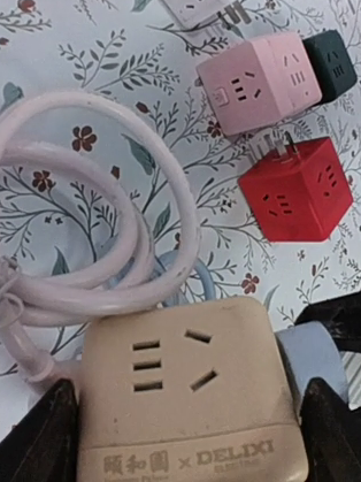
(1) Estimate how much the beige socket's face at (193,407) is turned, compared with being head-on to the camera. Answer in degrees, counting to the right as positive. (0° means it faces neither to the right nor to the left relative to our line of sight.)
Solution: -6
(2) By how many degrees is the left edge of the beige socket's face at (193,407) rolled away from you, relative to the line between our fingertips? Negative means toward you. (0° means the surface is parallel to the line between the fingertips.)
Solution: 7
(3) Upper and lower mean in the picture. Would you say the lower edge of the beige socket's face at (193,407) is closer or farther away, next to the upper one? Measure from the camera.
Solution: Closer
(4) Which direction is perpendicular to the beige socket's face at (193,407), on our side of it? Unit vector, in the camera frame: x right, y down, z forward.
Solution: (-0.13, -0.72, -0.68)
